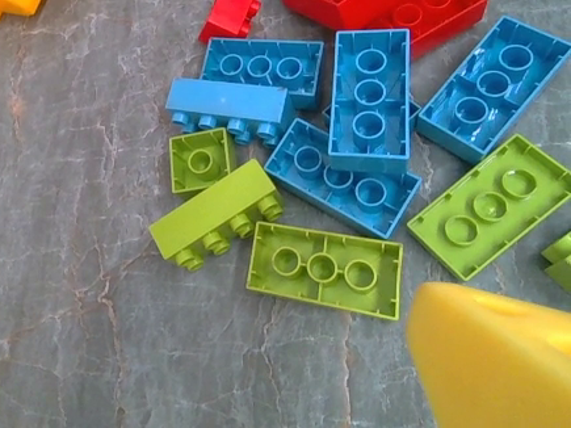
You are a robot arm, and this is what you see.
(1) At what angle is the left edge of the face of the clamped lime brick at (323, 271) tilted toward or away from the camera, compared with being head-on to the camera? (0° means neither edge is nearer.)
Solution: 7° away from the camera
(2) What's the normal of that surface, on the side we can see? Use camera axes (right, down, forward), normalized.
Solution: [-0.18, -0.23, -0.96]
